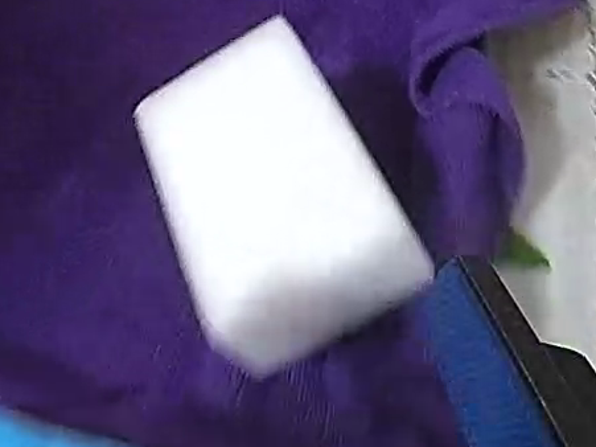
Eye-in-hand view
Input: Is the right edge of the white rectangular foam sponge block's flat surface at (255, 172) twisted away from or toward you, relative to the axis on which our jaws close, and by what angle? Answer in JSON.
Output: {"direction": "toward", "degrees": 29}
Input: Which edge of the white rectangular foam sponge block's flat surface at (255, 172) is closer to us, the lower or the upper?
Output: The lower edge
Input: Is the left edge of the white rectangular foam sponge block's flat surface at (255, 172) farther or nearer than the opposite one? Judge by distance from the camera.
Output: Farther
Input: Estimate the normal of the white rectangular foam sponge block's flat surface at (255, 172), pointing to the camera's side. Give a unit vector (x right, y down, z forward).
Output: x=-0.40, y=-0.44, z=-0.80
